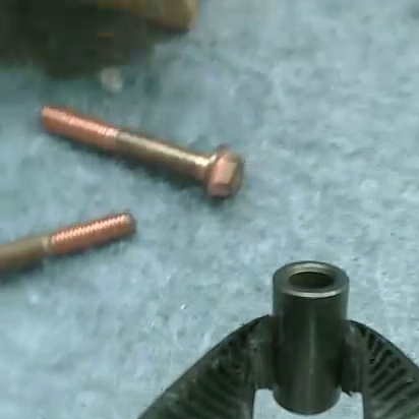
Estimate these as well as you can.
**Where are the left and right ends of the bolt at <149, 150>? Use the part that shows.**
<40, 117> and <242, 179>

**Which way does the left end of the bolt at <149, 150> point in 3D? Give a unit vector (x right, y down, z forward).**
x=-0.91, y=-0.29, z=0.29

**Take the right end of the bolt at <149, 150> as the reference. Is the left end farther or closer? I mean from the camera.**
farther

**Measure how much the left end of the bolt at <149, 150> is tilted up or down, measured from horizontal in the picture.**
17 degrees up

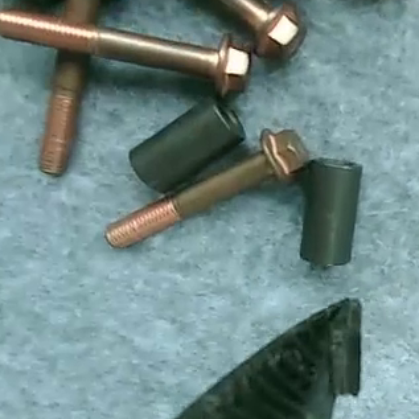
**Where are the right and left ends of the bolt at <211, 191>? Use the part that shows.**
<304, 146> and <108, 242>

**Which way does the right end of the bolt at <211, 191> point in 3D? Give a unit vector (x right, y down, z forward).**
x=0.81, y=-0.41, z=-0.42

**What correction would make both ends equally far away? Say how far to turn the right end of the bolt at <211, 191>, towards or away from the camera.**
turn it 25 degrees away from the camera

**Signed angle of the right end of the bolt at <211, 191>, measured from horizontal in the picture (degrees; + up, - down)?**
26

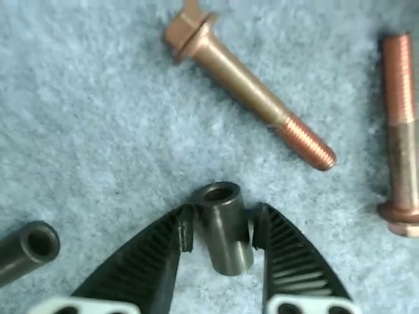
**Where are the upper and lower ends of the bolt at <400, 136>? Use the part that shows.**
<399, 34> and <400, 235>

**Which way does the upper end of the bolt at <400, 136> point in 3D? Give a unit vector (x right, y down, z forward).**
x=-0.19, y=-0.94, z=-0.29

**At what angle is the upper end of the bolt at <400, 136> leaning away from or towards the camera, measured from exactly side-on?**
18 degrees towards the camera

